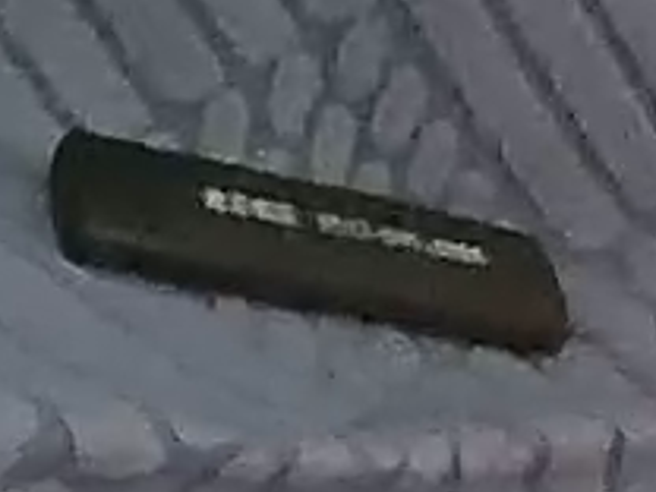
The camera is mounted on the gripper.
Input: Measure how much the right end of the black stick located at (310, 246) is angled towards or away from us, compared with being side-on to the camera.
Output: Away by 30°.
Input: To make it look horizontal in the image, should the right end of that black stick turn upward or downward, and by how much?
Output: Turn it up by 12°.
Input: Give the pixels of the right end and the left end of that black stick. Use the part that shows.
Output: (577, 305) and (41, 193)
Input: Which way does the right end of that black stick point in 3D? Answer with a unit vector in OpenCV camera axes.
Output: x=0.85, y=0.17, z=0.50
